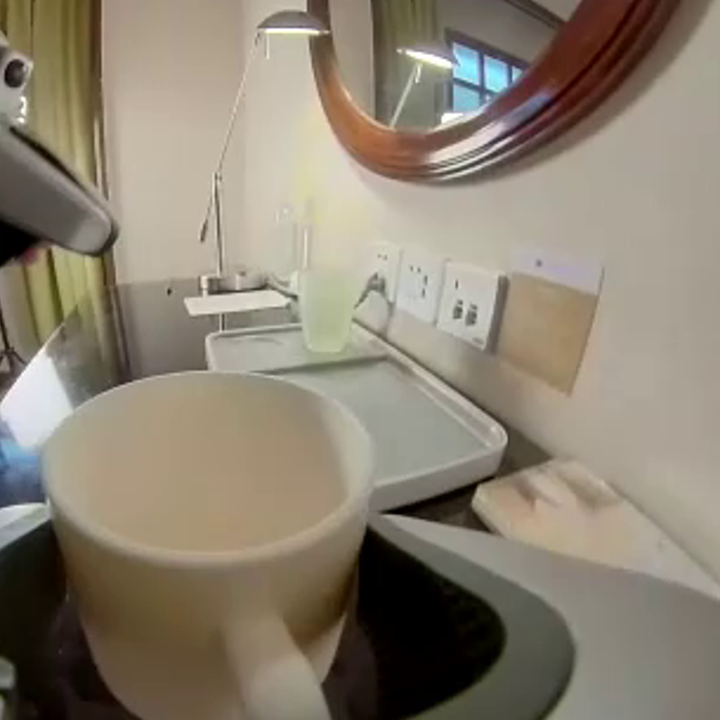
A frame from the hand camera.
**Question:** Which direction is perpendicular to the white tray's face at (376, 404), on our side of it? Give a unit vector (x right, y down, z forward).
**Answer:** (0.13, -0.90, -0.42)

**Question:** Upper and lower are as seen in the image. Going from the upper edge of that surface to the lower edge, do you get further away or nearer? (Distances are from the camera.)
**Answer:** Nearer

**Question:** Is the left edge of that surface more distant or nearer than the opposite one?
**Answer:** Nearer

